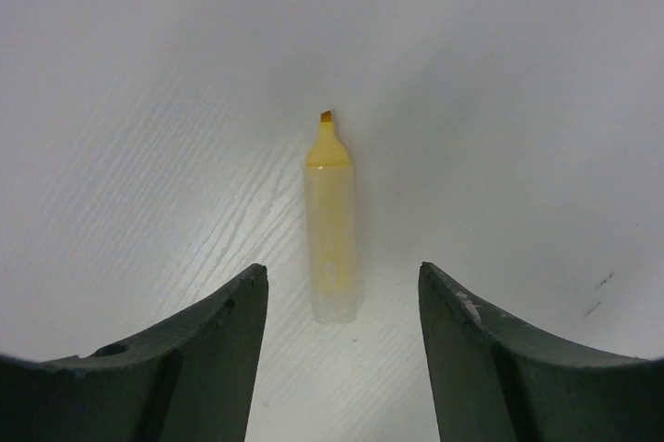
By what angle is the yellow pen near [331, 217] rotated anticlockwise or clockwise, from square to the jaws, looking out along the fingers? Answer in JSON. {"direction": "anticlockwise", "degrees": 2}
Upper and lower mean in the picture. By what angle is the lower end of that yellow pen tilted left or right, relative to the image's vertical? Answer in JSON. {"direction": "right", "degrees": 2}
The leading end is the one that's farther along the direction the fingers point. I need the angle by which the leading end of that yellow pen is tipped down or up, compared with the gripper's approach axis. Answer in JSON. {"direction": "up", "degrees": 53}
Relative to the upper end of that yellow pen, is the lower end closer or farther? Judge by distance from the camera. Farther
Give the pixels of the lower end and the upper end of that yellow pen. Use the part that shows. [336, 323] and [327, 111]
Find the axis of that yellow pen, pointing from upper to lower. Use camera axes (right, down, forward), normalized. x=0.04, y=0.97, z=0.24
